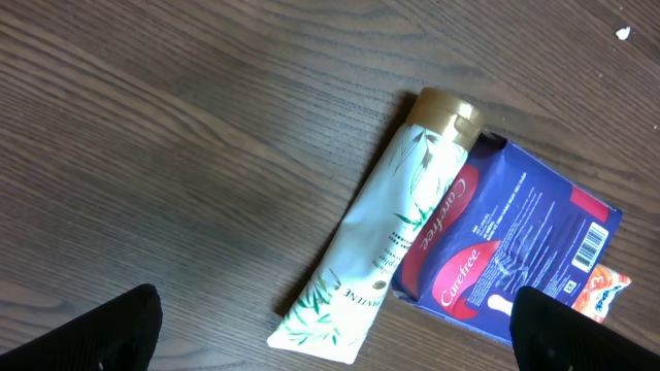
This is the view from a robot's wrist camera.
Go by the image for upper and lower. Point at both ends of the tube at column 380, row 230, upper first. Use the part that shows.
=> column 455, row 97 and column 302, row 369
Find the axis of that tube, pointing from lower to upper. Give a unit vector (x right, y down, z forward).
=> x=0.45, y=-0.87, z=-0.18
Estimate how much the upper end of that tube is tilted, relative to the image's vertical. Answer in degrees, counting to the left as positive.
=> -29
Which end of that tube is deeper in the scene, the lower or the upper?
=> the lower end
